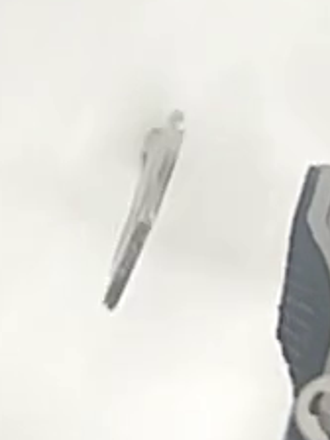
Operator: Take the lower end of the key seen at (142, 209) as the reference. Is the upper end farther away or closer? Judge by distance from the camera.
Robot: closer
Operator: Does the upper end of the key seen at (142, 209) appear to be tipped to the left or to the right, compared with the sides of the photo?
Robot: right
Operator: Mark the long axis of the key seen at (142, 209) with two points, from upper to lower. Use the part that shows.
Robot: (176, 109) and (109, 310)
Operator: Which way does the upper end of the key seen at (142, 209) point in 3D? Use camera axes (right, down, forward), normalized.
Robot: [0.28, -0.80, -0.54]
